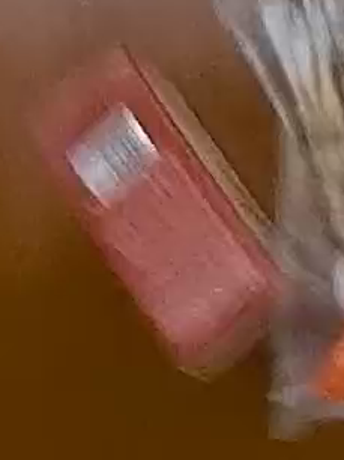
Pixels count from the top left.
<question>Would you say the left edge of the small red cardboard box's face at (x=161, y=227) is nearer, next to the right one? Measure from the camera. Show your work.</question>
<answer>Normal (right, down, forward): x=-0.36, y=-0.09, z=-0.93
Result: No</answer>
